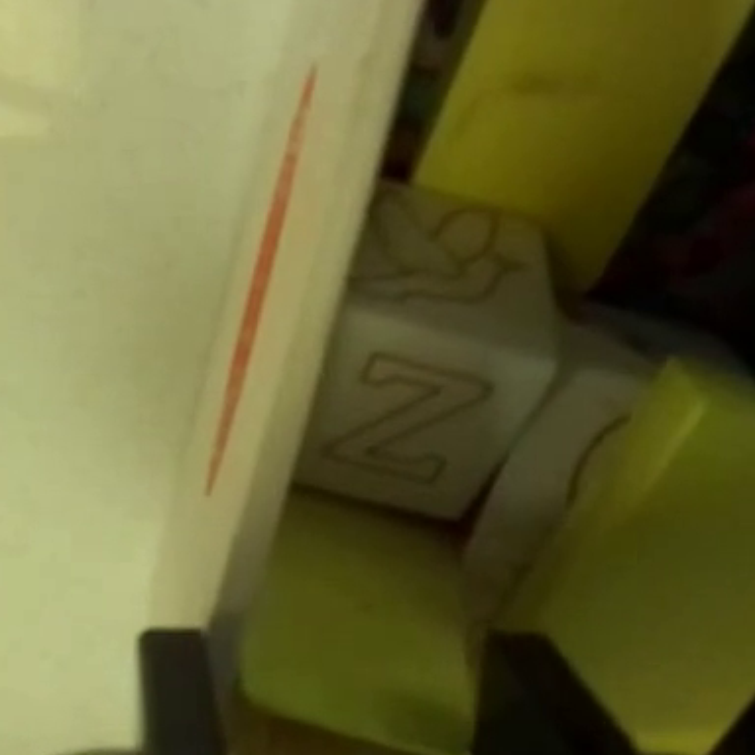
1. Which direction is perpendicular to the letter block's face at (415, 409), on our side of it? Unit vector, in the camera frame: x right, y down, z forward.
[0.09, 0.57, -0.82]
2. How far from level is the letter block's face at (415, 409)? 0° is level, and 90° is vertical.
15°
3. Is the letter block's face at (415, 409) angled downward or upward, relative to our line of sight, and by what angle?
36° downward
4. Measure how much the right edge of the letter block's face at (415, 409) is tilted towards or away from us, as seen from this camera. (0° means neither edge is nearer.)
7° away from us
